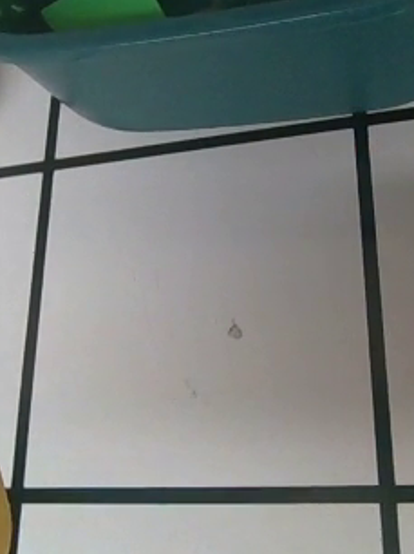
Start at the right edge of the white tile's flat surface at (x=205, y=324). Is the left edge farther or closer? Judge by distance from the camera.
Farther.
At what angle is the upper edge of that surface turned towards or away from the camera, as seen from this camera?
Away from the camera by 14 degrees.
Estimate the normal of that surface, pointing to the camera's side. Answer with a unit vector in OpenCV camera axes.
[-0.31, -0.29, -0.90]
